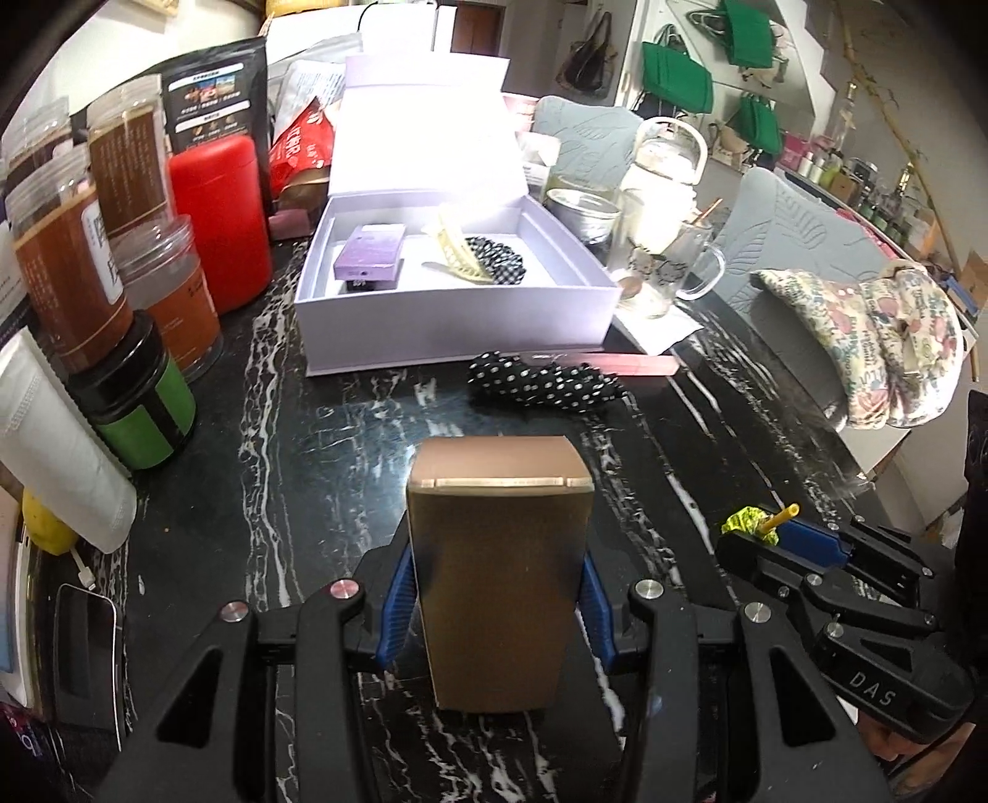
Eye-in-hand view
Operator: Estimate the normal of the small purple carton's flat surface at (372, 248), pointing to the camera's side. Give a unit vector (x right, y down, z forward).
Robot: [0.16, -0.66, -0.73]
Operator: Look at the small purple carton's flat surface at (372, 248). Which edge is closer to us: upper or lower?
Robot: Lower.
